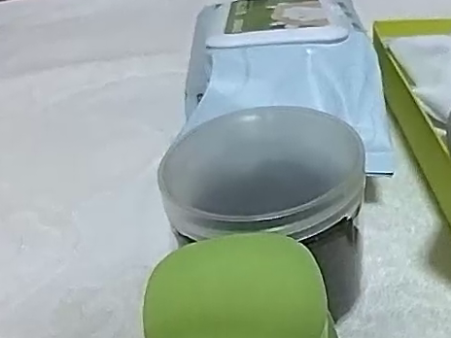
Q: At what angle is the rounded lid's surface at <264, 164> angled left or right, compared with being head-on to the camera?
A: 9 degrees left.
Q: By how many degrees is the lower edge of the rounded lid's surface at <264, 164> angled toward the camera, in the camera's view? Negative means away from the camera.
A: 51
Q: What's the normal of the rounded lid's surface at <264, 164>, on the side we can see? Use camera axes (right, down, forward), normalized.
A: [-0.15, -0.76, -0.63]
